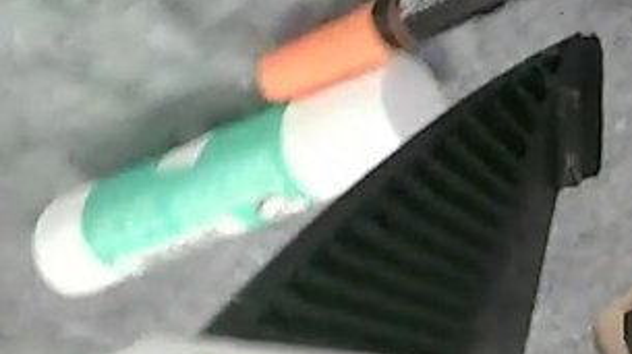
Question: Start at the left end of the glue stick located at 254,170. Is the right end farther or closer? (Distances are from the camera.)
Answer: closer

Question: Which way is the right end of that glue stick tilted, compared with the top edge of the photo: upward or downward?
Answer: up

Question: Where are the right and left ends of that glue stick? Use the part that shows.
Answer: 438,84 and 38,271

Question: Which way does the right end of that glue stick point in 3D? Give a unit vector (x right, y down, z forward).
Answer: [0.74, -0.32, -0.59]

